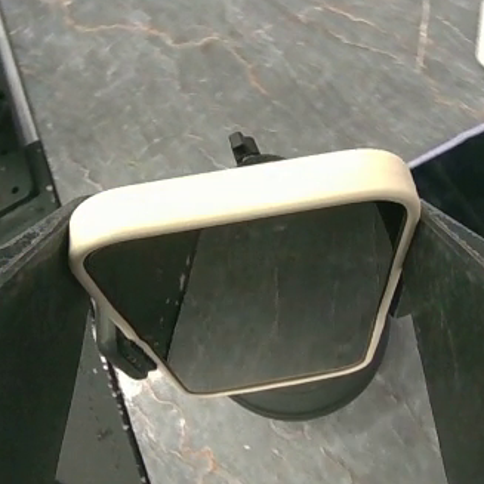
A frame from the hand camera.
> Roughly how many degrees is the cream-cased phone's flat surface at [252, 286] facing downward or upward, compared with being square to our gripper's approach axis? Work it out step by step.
Normal (right, down, forward): (0.11, 0.87, -0.48)
Fingers: (0.01, -0.87, 0.50)
Result: Downward by 1°
